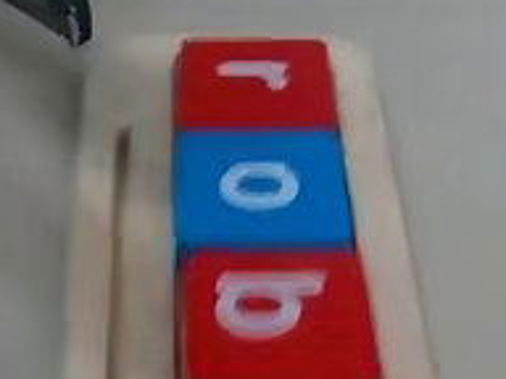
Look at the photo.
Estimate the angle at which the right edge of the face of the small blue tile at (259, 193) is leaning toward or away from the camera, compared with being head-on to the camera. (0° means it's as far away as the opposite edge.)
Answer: 3 deg away.
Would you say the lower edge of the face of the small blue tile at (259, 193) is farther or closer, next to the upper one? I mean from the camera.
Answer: Closer.
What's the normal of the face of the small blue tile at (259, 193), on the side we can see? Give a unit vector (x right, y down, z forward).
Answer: x=0.03, y=-0.75, z=-0.66
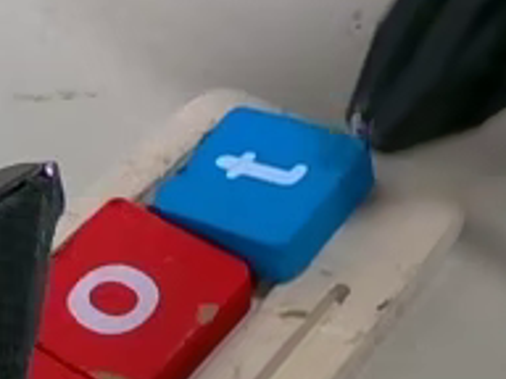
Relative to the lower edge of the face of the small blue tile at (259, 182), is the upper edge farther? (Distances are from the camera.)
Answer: Yes.
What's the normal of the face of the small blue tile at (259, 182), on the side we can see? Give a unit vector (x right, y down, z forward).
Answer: x=-0.14, y=-0.72, z=-0.68
